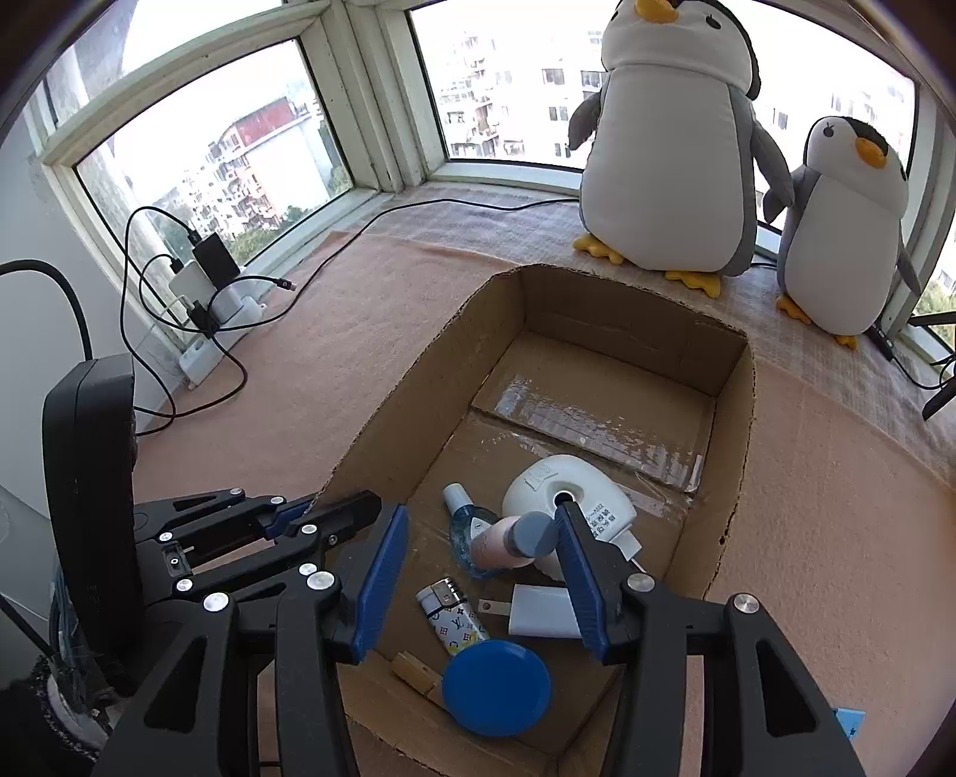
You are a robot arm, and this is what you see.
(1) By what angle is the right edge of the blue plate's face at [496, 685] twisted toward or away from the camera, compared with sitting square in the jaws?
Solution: Toward by 9 degrees
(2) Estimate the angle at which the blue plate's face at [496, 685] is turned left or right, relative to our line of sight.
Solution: Left by 7 degrees
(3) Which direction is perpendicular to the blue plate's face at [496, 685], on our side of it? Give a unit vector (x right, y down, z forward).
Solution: [-0.16, -0.59, -0.79]
